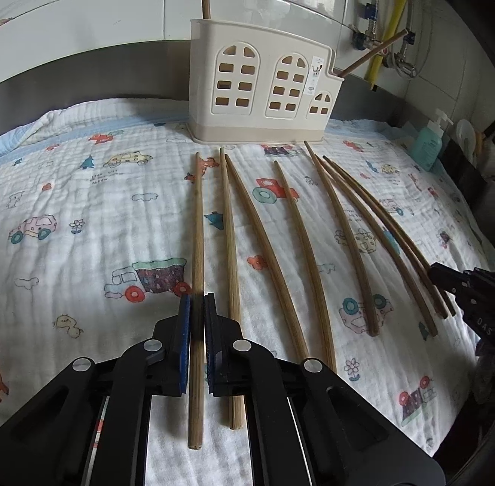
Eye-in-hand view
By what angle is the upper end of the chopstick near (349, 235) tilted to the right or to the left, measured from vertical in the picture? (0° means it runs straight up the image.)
20° left
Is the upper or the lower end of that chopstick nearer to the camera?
lower
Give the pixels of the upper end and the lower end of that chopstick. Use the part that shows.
(304, 141) and (374, 336)
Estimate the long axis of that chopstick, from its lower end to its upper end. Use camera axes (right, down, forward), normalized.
[-0.06, -0.81, 0.58]
